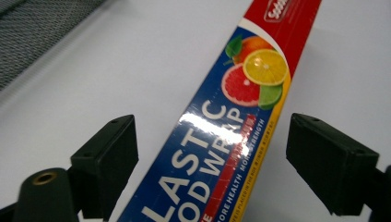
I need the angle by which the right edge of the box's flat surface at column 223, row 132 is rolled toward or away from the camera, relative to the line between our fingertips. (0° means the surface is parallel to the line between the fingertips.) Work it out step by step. Normal (right, down, forward): [-0.05, -0.45, -0.89]
Line between the fingertips: [1.00, 0.01, 0.01]
Result: 4 degrees toward the camera.
